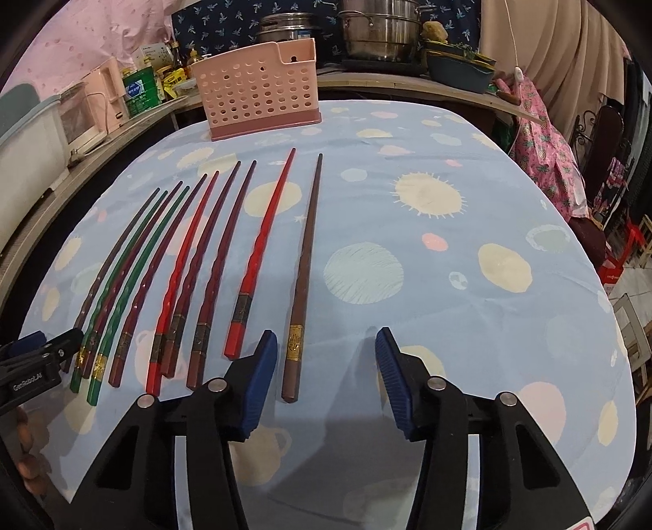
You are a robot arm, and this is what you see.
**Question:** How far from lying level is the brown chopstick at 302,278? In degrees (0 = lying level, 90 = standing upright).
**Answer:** 1°

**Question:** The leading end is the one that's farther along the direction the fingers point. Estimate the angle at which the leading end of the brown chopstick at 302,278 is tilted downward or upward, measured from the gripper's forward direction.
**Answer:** 37° up

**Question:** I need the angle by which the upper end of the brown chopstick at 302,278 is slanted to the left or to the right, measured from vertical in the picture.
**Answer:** 7° right

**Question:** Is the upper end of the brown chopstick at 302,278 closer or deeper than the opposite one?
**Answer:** deeper

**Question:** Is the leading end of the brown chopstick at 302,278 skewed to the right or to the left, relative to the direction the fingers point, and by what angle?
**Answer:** 3° right

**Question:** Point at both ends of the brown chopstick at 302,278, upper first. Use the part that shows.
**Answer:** 320,153 and 289,403

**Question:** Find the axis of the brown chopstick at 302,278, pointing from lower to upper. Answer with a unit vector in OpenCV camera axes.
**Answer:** (0.05, -0.76, 0.65)

